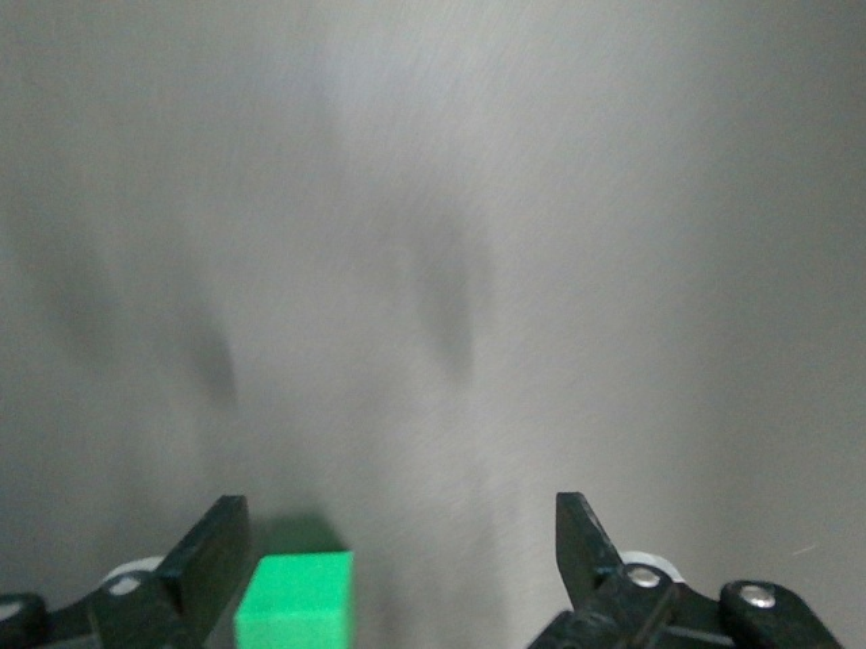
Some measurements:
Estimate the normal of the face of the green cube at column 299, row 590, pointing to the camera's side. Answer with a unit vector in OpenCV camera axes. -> x=0.06, y=-0.98, z=-0.17
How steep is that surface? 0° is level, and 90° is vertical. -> 89 degrees.
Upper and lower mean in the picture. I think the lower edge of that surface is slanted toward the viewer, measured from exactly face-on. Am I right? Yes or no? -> Yes.
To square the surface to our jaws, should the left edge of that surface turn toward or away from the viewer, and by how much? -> Turn it away from the viewer by 5 degrees.
